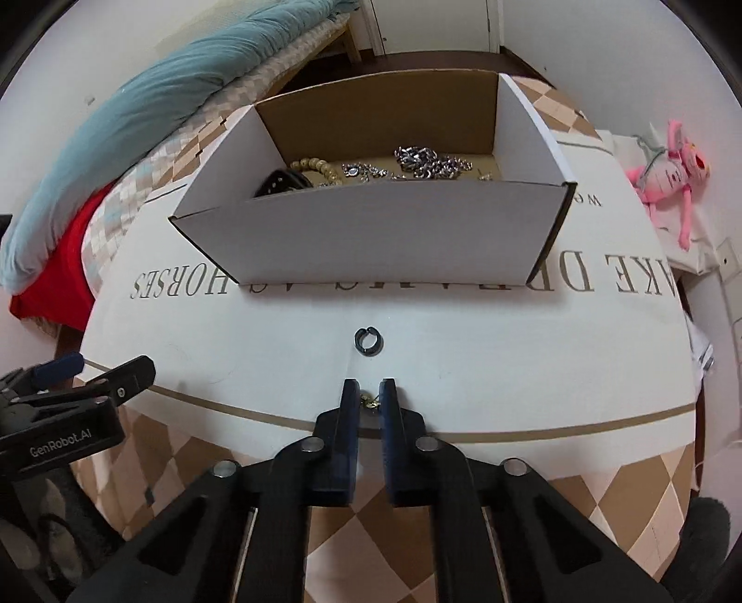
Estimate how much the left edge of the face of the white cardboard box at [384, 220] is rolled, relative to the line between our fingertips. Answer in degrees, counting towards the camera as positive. -6
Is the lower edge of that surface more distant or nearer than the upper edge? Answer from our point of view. More distant
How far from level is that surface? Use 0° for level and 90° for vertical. 89°
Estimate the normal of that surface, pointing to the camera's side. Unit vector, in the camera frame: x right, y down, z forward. (-0.11, 0.91, -0.41)
